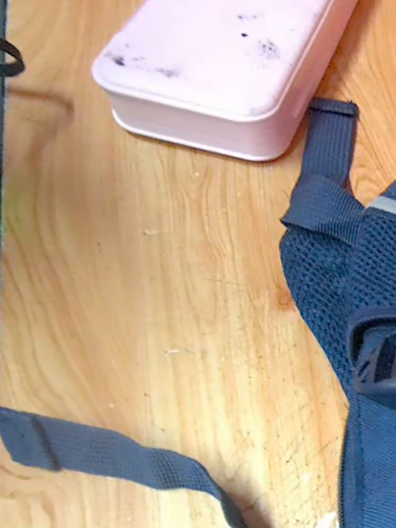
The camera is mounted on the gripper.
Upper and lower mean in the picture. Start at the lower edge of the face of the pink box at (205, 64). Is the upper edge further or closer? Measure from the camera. Further.
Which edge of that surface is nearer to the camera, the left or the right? The right edge.
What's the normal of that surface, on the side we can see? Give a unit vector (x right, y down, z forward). (-0.28, -0.68, -0.67)
